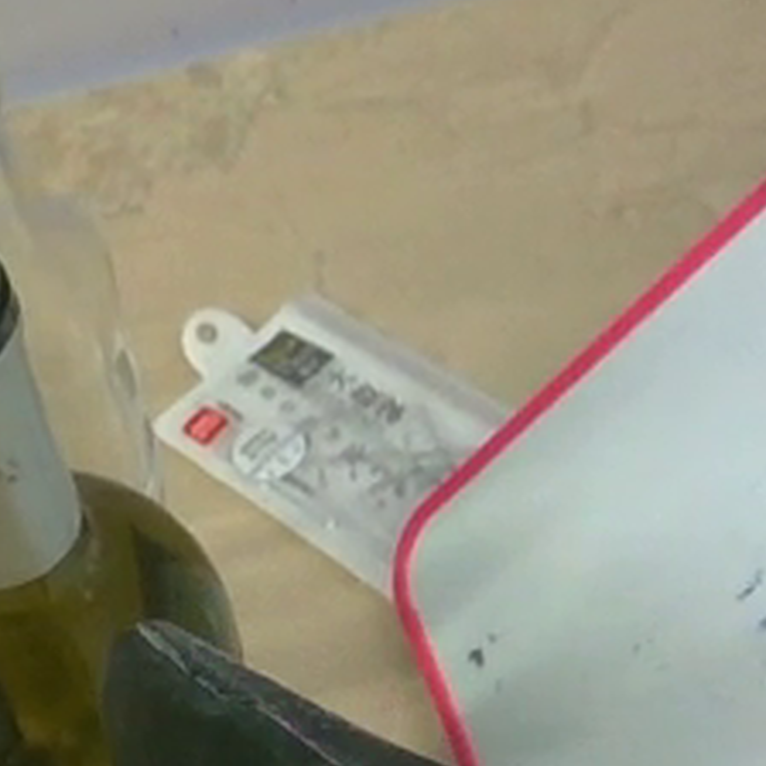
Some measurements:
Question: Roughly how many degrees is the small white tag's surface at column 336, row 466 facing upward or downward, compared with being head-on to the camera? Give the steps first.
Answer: Normal (right, down, forward): x=-0.04, y=-0.63, z=-0.78
Result: 36° upward

